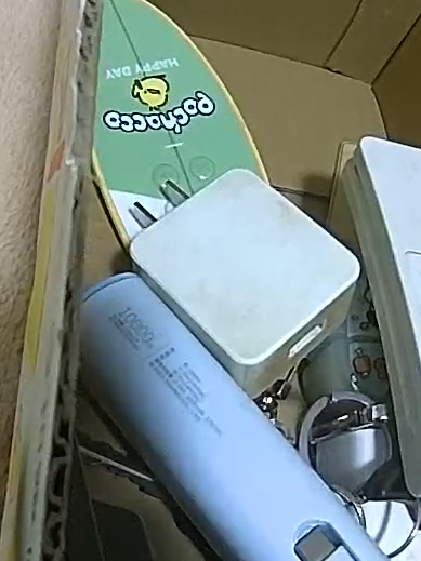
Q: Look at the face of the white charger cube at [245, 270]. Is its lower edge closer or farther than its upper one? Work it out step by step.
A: Normal (right, down, forward): x=0.05, y=-0.52, z=-0.85
Result: closer
